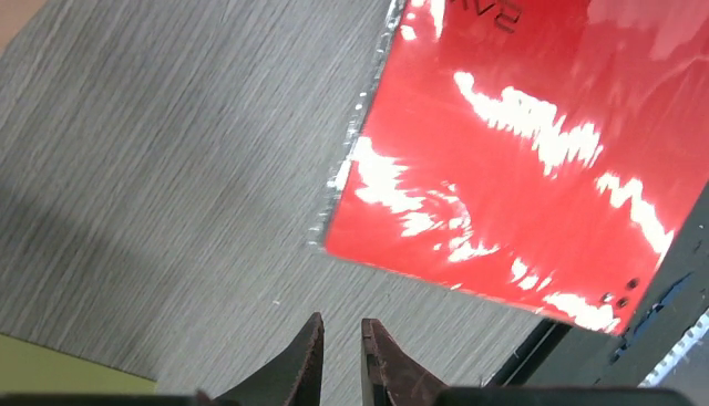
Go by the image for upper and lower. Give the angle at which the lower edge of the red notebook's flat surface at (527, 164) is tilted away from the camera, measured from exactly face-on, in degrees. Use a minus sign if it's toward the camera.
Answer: 11
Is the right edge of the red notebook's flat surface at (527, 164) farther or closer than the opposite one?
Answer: farther
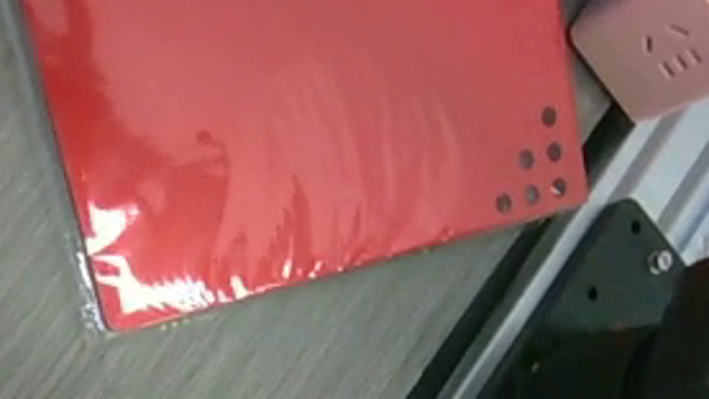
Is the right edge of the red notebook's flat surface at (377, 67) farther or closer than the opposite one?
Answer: farther
